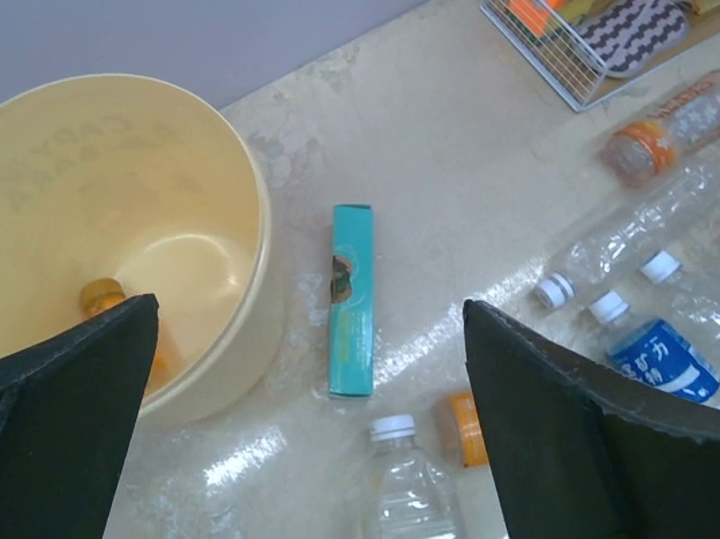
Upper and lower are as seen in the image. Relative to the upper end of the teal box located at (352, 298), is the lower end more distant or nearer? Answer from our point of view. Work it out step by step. Ends: lower (351, 396); upper (353, 205)
Axis, upper to lower (right, down, forward): [0.00, 0.95, -0.30]
Result: nearer
